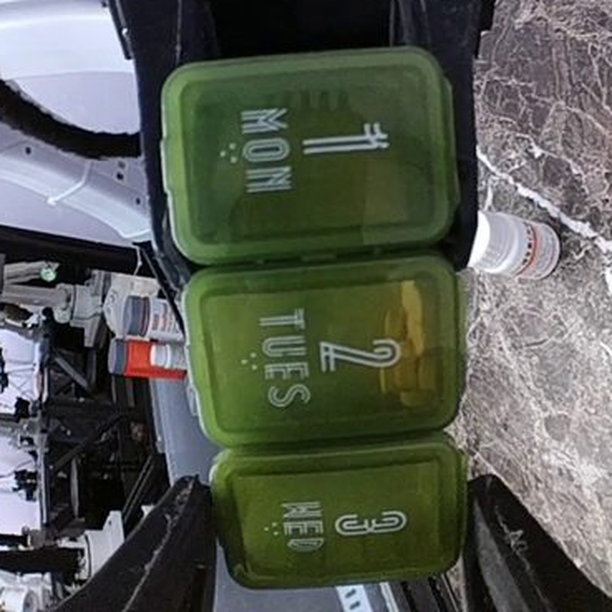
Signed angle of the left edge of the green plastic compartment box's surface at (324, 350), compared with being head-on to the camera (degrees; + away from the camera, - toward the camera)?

-3

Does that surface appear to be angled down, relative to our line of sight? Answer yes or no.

yes

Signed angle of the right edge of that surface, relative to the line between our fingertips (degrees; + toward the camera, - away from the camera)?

-4

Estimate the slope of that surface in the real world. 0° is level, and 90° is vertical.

65 degrees

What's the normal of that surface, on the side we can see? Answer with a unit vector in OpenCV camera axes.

(0.02, 0.26, -0.96)

